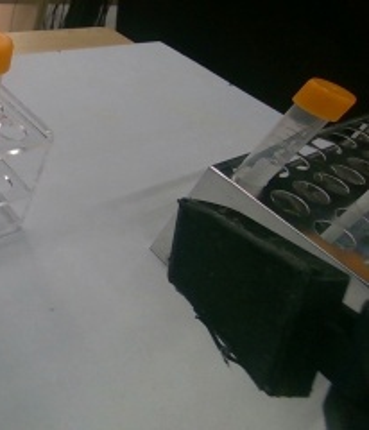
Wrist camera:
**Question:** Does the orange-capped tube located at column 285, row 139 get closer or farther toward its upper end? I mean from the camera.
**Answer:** closer

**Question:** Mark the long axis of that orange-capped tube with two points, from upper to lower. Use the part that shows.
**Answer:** column 338, row 85 and column 241, row 186

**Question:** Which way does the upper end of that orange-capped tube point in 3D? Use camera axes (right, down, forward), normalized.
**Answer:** x=0.52, y=-0.66, z=-0.54

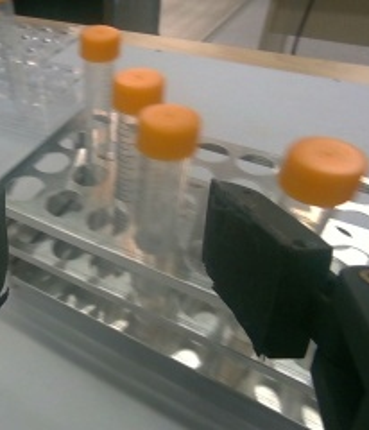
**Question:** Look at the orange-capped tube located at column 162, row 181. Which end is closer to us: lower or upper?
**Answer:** upper

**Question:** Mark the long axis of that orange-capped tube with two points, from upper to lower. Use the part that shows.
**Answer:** column 172, row 105 and column 151, row 253

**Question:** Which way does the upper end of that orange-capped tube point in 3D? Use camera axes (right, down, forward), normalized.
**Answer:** x=0.14, y=-0.70, z=-0.70

